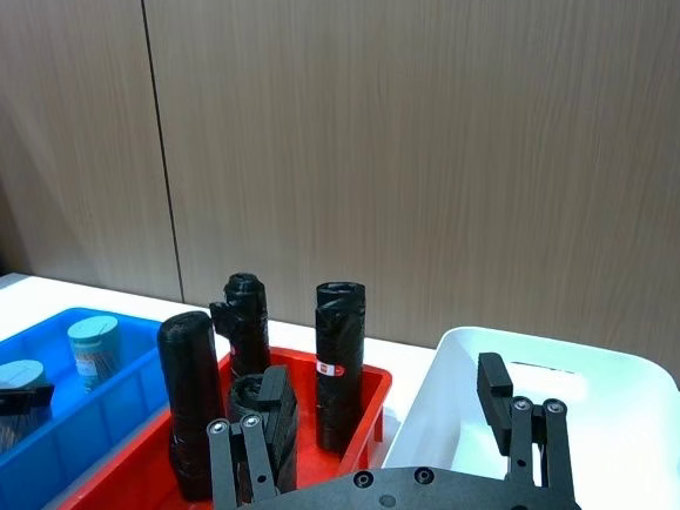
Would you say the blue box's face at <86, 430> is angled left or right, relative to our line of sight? Right.
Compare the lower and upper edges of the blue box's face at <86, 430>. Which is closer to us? The upper edge.
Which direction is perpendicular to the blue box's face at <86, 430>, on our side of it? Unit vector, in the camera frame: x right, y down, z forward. x=0.93, y=0.16, z=-0.35
